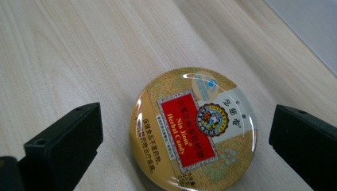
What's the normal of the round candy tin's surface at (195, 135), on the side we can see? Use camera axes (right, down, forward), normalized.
x=-0.03, y=-0.23, z=-0.97

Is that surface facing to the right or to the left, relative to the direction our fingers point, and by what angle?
Left by 2 degrees

